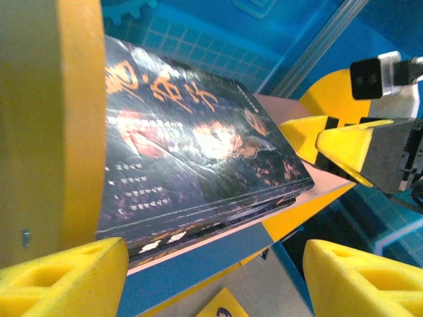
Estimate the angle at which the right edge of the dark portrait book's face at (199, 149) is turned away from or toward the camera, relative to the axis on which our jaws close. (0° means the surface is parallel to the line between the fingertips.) 35° away from the camera.
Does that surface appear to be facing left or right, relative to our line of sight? Right.
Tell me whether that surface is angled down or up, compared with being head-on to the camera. Up.
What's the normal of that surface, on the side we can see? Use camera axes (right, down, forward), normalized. (0.55, -0.53, -0.64)
